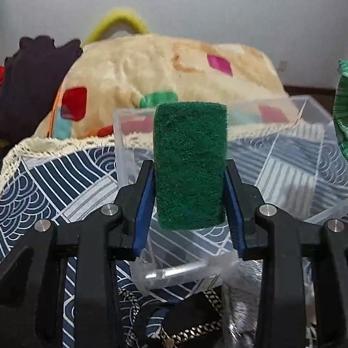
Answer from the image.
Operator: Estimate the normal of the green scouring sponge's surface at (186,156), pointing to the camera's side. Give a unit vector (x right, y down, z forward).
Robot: x=-0.02, y=0.20, z=-0.98
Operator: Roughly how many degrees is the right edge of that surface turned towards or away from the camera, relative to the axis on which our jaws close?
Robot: 2 degrees away.
